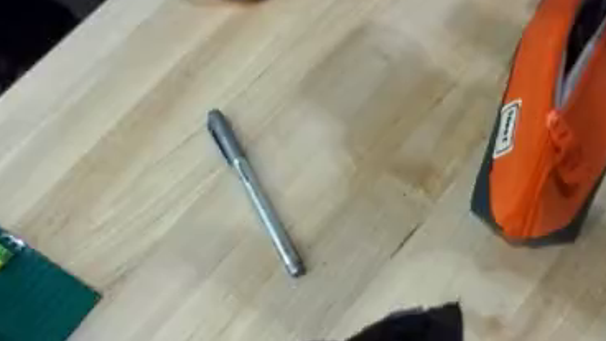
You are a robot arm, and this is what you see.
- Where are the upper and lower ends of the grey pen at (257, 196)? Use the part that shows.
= (210, 111) and (300, 275)
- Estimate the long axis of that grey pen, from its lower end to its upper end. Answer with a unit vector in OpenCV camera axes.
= x=-0.42, y=-0.77, z=0.48
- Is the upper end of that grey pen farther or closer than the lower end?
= farther
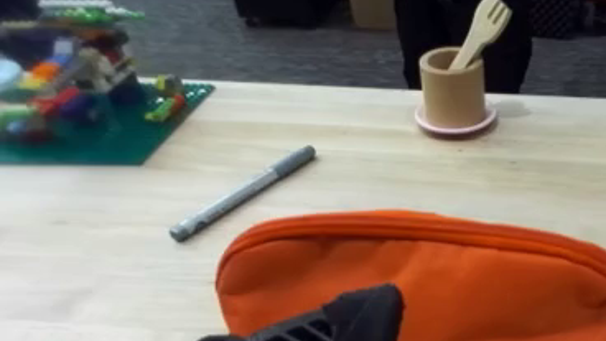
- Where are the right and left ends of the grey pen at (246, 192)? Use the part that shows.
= (313, 149) and (173, 238)
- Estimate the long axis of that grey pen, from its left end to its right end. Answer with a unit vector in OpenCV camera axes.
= x=0.70, y=-0.49, z=0.52
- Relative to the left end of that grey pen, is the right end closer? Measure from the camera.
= no
